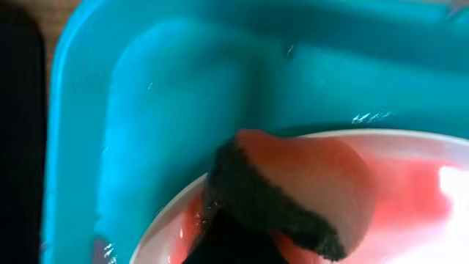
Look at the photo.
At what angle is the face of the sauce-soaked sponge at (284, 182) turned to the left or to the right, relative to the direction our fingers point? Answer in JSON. {"direction": "right", "degrees": 10}
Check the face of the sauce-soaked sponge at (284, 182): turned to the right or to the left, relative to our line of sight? Right.
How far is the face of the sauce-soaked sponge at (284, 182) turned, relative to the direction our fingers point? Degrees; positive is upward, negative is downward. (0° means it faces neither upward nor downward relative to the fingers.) 38
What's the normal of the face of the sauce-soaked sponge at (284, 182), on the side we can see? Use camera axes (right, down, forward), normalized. (0.13, -0.21, -0.97)
